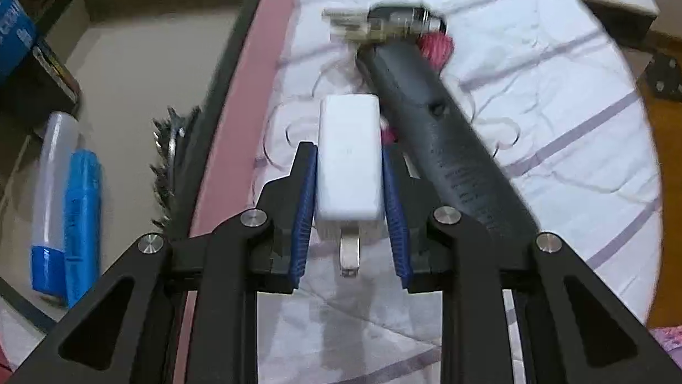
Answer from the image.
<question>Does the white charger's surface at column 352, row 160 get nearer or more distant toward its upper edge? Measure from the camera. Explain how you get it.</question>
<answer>Normal (right, down, forward): x=-0.03, y=-0.34, z=-0.94
Result: More distant</answer>
